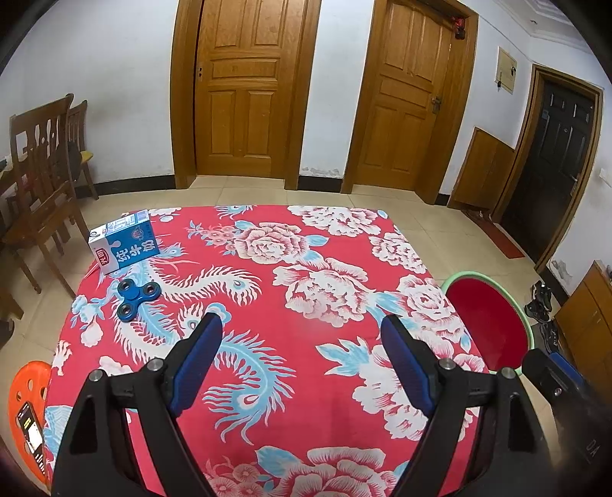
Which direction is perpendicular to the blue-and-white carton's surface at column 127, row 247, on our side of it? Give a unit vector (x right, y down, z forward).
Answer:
(0.62, 0.53, -0.58)
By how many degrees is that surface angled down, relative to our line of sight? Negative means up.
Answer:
32
